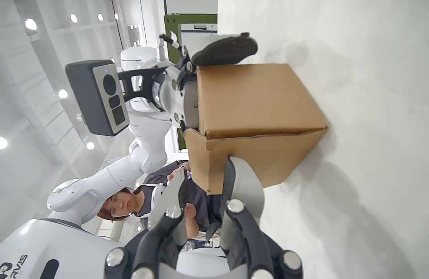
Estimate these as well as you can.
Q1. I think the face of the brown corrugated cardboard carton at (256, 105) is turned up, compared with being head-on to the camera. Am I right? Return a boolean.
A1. True

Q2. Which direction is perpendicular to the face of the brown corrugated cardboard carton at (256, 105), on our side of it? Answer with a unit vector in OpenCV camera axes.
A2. x=0.00, y=-0.63, z=-0.78

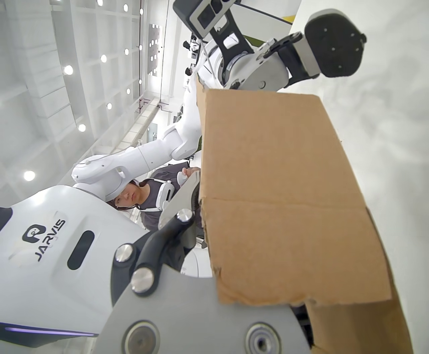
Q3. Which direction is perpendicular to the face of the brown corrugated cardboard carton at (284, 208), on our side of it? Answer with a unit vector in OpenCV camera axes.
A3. x=0.10, y=-0.46, z=-0.88

